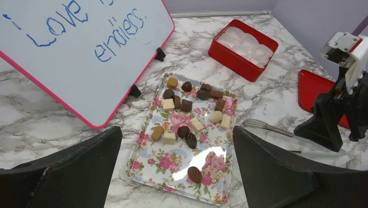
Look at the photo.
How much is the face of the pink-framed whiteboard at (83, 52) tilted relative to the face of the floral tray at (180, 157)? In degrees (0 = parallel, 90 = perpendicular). 48 deg.
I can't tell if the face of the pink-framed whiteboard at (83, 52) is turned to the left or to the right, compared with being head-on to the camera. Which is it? To the right.
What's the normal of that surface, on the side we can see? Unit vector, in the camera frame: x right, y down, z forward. (0.81, -0.05, -0.58)
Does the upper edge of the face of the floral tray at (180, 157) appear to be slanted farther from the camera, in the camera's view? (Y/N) Y
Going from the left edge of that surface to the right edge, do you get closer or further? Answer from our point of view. Further.
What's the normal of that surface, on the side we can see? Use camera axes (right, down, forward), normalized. (0.21, -0.54, -0.81)
